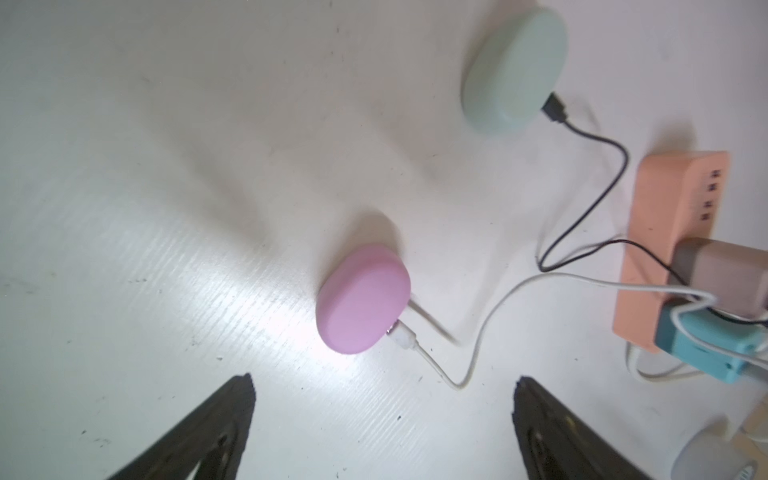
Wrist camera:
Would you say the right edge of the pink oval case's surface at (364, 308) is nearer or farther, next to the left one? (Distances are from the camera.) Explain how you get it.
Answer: Normal (right, down, forward): x=0.29, y=0.26, z=-0.92
Result: farther
